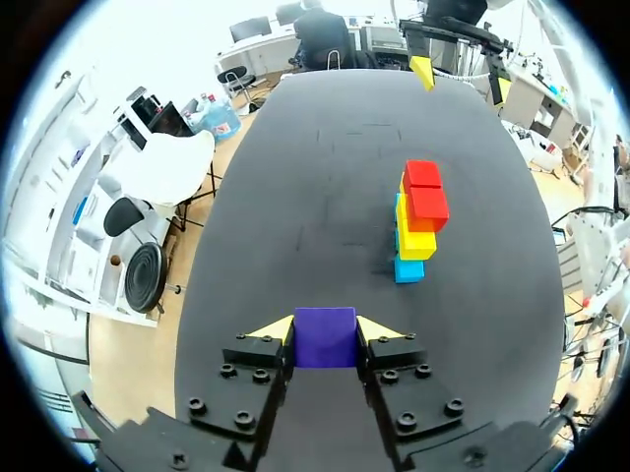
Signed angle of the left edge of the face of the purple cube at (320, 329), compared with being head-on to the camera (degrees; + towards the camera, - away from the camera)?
-3
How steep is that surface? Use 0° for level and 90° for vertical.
28°
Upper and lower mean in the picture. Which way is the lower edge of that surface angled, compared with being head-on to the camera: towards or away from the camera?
towards
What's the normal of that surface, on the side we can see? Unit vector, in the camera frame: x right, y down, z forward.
[-0.06, -0.79, -0.61]
